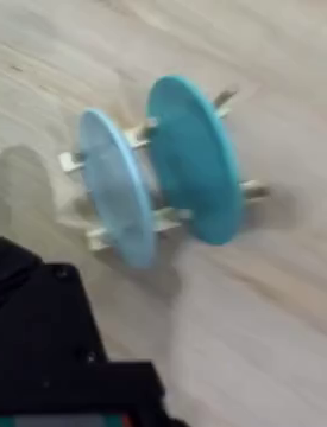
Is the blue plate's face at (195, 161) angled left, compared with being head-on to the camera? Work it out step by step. Normal (right, down, forward): x=-0.92, y=0.28, z=-0.28
Result: yes
